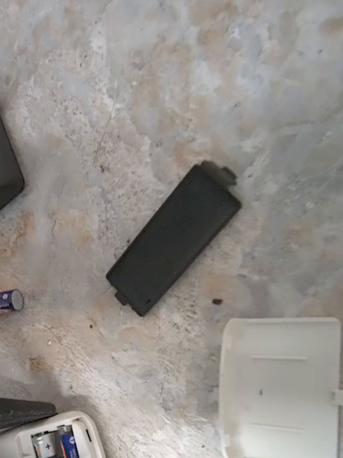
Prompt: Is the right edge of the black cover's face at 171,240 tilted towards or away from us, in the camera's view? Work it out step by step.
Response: Normal (right, down, forward): x=-0.31, y=-0.18, z=-0.93
Result: Towards.

